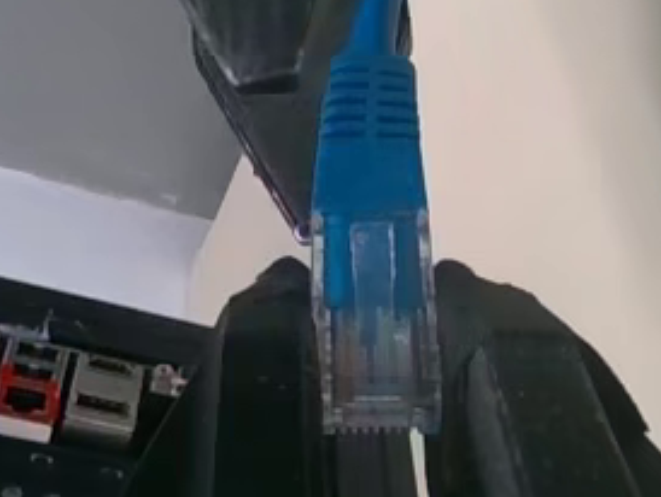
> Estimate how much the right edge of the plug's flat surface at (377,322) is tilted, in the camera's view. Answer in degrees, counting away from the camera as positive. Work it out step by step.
Normal (right, down, forward): x=0.00, y=-0.34, z=-0.94
Result: 3
